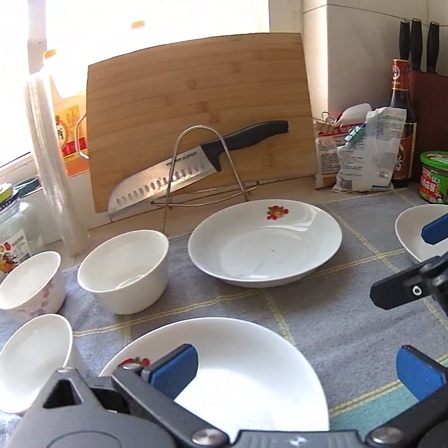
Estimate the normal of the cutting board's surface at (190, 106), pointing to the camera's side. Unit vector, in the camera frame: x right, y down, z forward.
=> (0.03, 0.11, -0.99)
